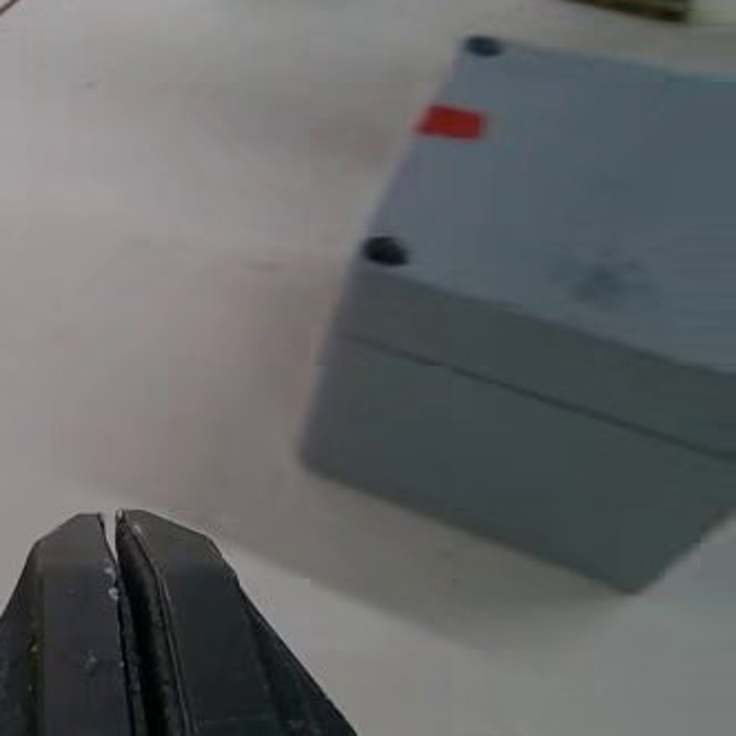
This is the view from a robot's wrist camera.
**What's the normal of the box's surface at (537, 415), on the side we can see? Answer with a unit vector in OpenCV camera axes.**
x=-0.23, y=0.63, z=-0.74

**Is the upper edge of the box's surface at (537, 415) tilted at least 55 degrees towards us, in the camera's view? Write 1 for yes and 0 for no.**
0

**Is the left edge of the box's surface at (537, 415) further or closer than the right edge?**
Further

